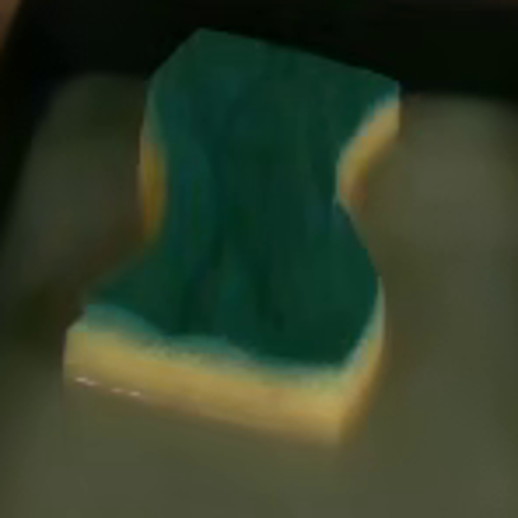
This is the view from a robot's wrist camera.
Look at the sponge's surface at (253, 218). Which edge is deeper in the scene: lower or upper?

upper

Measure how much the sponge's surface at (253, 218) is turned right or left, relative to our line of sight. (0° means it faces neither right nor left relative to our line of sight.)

5 degrees right

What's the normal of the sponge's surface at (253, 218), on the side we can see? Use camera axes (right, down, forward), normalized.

(0.06, -0.69, -0.72)

